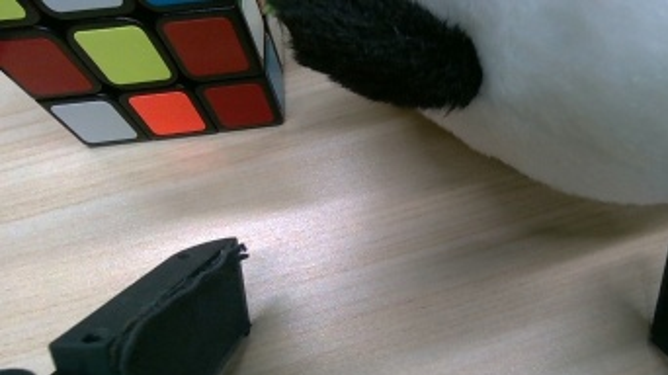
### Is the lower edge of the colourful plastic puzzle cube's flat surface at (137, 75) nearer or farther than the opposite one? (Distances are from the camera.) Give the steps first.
Normal (right, down, forward): [0.05, 0.84, -0.53]
Result: farther

